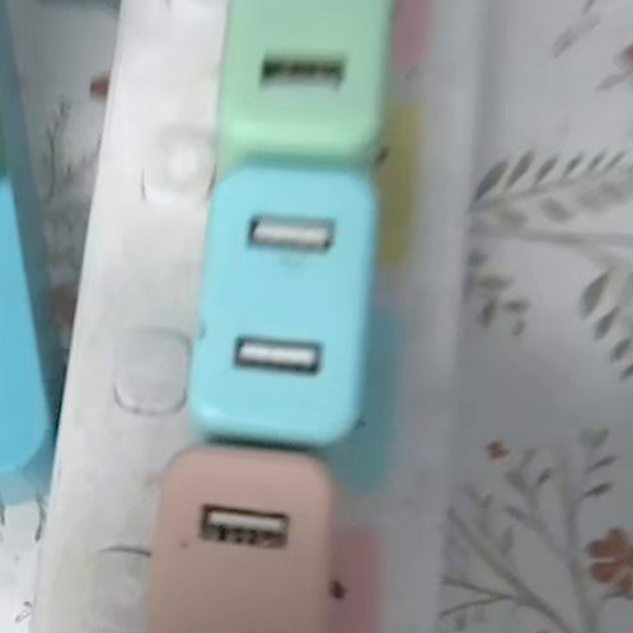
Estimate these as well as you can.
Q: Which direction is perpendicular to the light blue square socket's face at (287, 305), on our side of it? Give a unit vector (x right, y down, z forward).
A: x=0.08, y=-0.35, z=-0.93
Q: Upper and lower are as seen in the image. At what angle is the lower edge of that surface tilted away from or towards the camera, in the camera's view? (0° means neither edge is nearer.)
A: Towards by 21 degrees.
